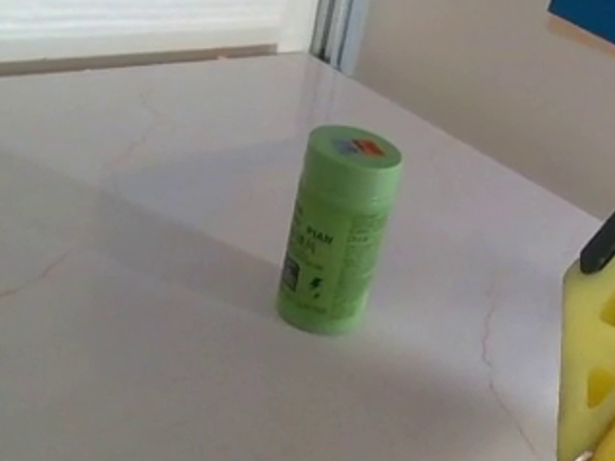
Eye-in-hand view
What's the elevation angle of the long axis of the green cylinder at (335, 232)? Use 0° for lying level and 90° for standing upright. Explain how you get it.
Ends: lower (313, 332); upper (358, 129)
Axis, upper to lower (right, down, forward): (-0.18, 0.86, 0.47)
Up: (0.18, -0.85, -0.50)
Result: 88°
